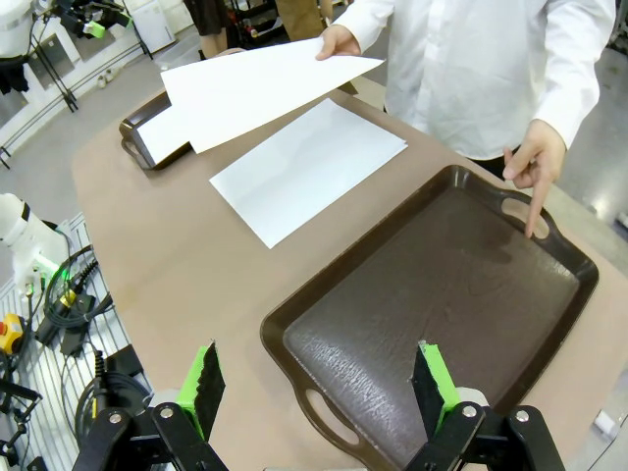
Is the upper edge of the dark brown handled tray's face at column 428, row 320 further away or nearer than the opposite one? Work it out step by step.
Normal (right, down, forward): x=-0.18, y=-0.56, z=-0.81
Result: further away
